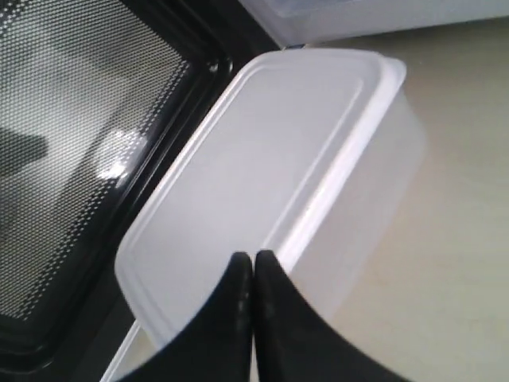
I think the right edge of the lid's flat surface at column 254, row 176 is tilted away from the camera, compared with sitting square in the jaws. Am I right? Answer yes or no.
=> no
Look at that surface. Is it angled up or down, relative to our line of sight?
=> up
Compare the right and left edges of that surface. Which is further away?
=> the left edge
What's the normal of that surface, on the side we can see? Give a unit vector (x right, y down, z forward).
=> (-0.61, -0.49, -0.62)
